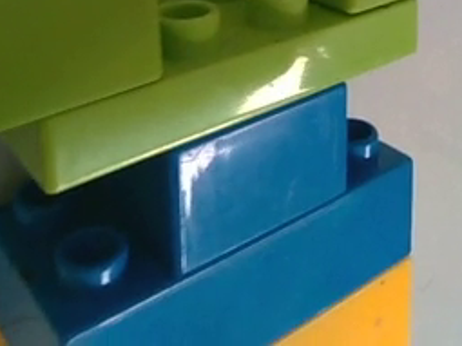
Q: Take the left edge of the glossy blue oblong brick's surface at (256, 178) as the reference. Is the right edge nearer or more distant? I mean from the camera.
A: more distant
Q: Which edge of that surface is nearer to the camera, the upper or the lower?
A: the upper edge
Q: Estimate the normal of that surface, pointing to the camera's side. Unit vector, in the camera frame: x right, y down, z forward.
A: [0.58, 0.40, -0.71]
